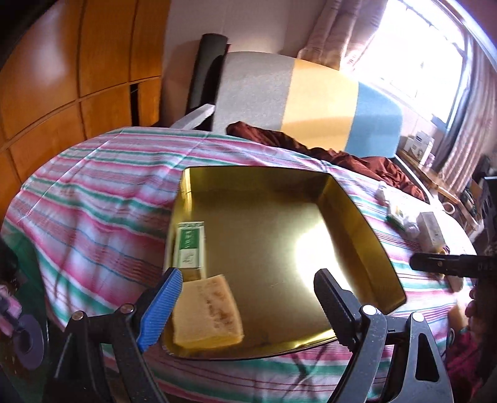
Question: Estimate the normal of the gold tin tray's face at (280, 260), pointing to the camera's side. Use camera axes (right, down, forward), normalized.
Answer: [0.13, -0.76, -0.64]

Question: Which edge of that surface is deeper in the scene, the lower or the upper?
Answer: upper

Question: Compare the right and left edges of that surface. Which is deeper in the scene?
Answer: right

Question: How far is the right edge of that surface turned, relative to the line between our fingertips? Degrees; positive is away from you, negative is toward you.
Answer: 7

